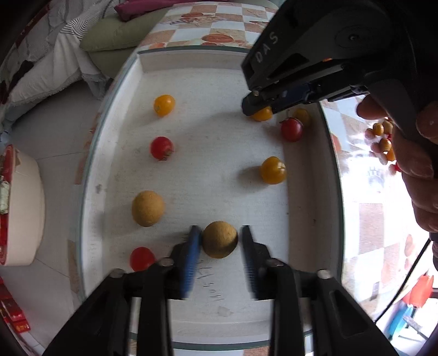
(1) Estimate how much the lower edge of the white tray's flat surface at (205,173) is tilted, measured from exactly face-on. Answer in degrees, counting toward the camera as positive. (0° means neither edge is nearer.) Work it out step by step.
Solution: Normal (right, down, forward): [0.04, -0.29, -0.96]
Result: 19
